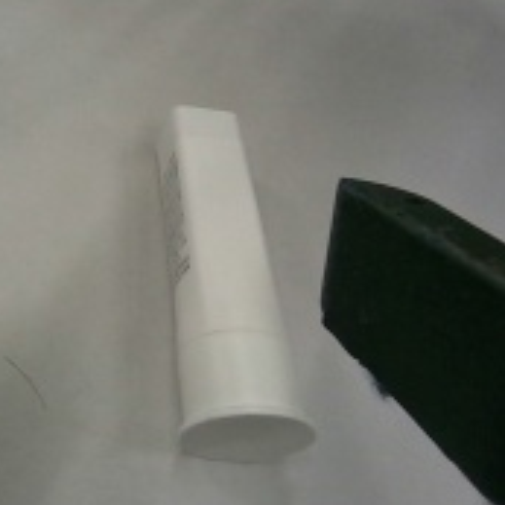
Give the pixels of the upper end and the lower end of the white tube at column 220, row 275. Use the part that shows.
column 192, row 106 and column 249, row 461

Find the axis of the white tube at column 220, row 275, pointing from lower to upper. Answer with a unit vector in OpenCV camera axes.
(-0.15, -0.80, 0.58)

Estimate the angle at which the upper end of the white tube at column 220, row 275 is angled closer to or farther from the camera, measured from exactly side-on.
Farther by 37 deg

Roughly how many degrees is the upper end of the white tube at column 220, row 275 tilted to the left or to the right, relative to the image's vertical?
Left by 9 deg

